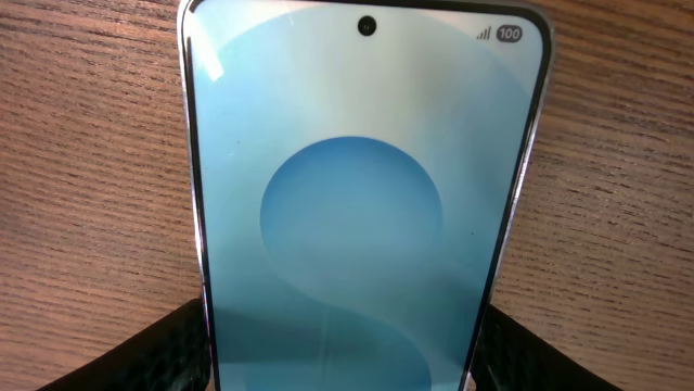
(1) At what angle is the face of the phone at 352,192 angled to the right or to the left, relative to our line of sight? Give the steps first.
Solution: Normal (right, down, forward): x=-0.01, y=0.34, z=-0.94
Result: 0 deg
